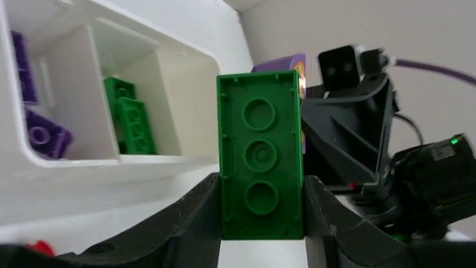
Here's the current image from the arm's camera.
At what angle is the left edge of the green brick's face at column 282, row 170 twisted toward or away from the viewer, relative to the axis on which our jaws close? away from the viewer by 4°
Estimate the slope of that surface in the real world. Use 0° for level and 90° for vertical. 73°
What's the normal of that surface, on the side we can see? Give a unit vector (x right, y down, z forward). [-0.20, -0.14, -0.97]
